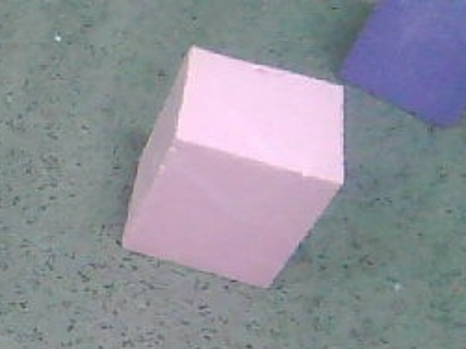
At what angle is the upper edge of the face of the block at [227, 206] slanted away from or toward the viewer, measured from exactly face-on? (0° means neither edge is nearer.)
Toward by 41 degrees
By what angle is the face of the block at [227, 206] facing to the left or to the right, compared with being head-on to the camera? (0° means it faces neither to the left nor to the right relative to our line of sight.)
Left by 5 degrees
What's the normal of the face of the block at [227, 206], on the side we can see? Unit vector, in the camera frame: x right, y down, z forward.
x=-0.06, y=0.63, z=-0.78
